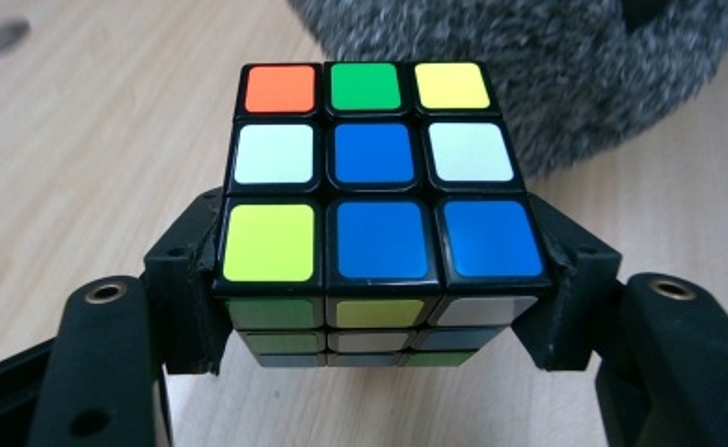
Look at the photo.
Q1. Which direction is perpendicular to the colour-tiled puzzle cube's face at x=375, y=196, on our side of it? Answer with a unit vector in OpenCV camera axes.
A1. (0.07, -0.42, -0.90)

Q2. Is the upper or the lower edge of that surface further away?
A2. The upper edge.

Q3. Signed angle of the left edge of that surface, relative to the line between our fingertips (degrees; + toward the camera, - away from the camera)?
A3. 0

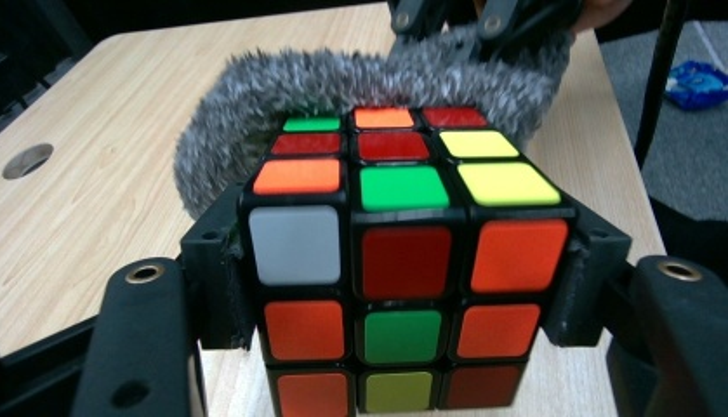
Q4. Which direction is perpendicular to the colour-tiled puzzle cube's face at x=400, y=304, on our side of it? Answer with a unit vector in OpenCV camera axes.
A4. (0.03, 0.47, -0.88)

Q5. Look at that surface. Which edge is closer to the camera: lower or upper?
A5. The upper edge.

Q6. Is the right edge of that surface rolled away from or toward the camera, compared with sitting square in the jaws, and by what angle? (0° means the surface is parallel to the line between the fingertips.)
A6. Away from the camera by 1 degree.

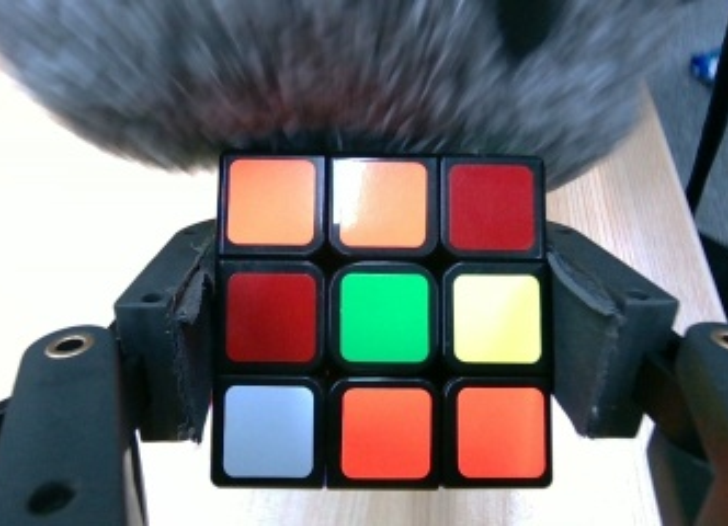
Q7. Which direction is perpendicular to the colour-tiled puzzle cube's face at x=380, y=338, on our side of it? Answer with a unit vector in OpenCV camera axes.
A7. (0.05, -0.10, -0.99)

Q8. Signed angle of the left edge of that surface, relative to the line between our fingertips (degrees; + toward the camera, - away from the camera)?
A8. 0

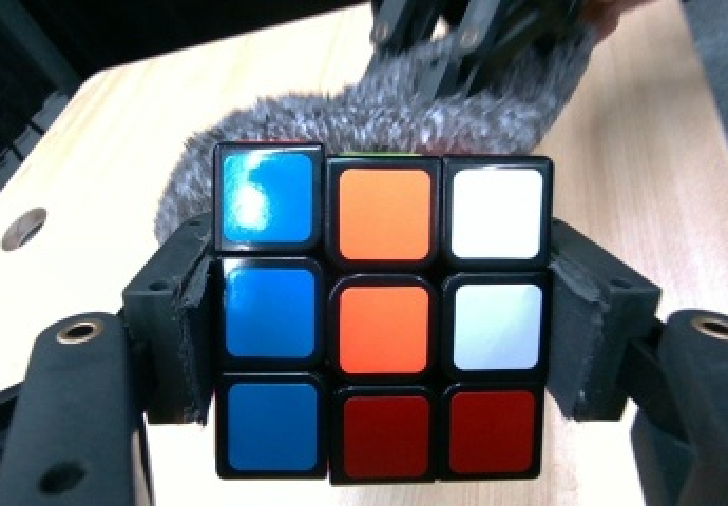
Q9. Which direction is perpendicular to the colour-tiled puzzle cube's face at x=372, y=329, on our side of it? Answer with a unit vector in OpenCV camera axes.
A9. (0.07, 0.03, -1.00)

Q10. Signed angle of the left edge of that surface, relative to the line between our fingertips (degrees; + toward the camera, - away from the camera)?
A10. 1

